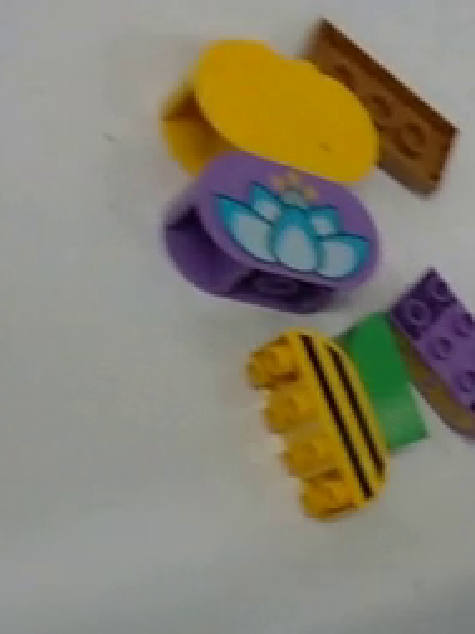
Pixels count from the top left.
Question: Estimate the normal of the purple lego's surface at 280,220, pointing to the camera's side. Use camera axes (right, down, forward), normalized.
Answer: [0.40, -0.29, -0.87]

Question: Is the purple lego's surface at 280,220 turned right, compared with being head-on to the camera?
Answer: Yes

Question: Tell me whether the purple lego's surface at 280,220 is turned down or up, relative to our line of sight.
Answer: Up

